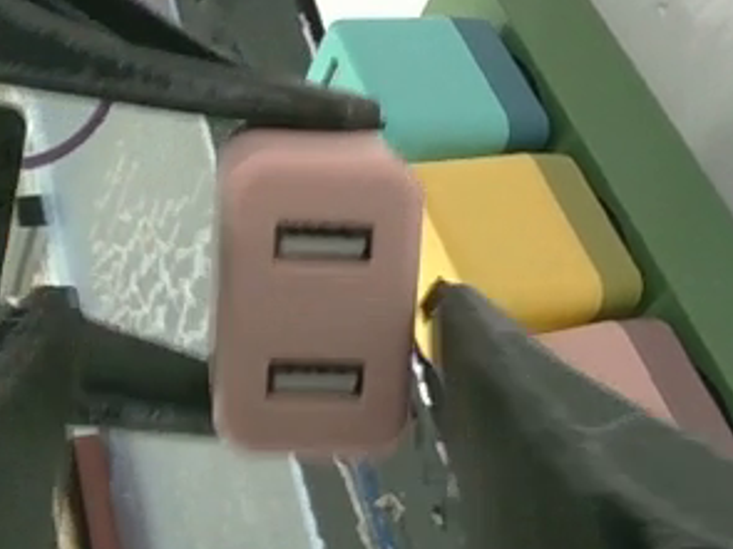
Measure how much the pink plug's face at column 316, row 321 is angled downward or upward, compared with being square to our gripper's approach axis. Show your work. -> Normal (right, down, forward): (0.11, 0.25, -0.96)
Fingers: (-0.06, -0.83, 0.56)
Result: Upward by 41°.
